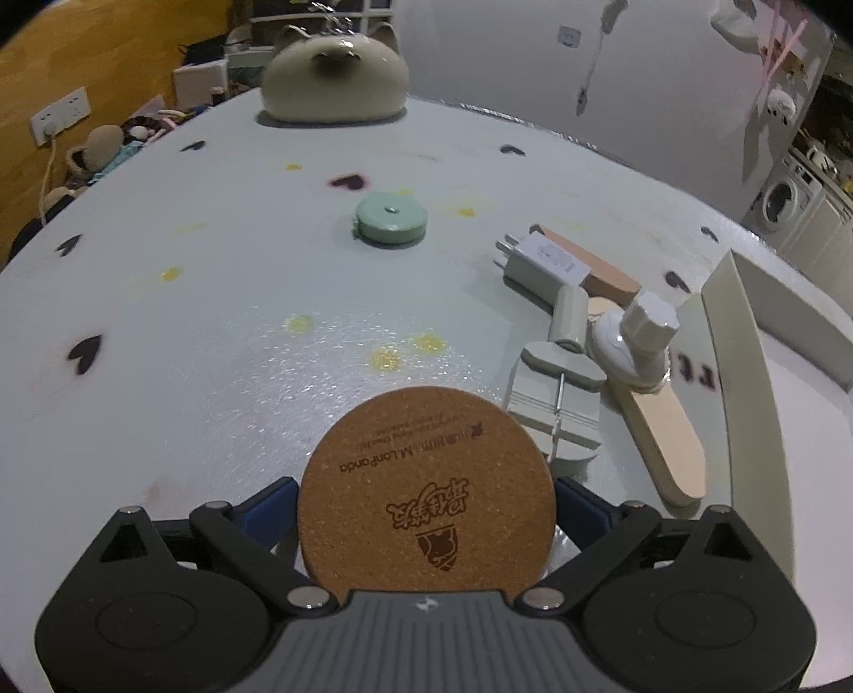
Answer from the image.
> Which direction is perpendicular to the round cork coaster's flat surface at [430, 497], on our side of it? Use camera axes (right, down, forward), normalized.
[0.08, -0.41, -0.91]
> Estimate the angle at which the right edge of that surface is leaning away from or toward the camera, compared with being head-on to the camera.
5 degrees away from the camera.
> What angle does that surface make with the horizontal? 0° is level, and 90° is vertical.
14 degrees.
